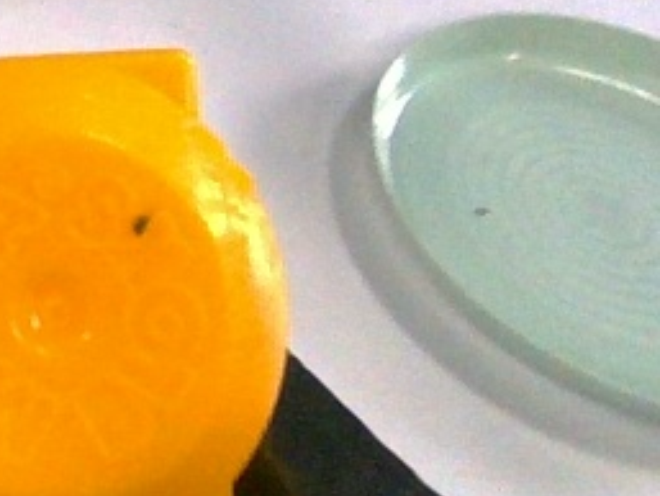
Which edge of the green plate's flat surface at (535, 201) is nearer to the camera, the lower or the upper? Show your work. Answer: Normal (right, down, forward): (0.30, -0.55, -0.78)
Result: Lower.
